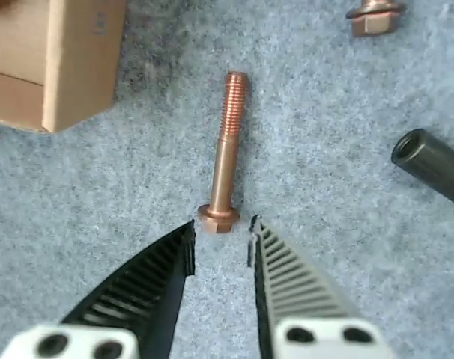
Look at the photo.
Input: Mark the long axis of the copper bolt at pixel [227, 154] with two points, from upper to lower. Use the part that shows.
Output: [238, 72] and [216, 233]
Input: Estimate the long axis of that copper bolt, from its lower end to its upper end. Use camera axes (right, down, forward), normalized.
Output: [0.13, -0.93, -0.34]
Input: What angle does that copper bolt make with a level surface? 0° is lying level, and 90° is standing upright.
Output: 3°
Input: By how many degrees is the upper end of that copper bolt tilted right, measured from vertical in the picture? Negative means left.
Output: 8
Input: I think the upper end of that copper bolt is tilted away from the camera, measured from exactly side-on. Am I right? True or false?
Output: False
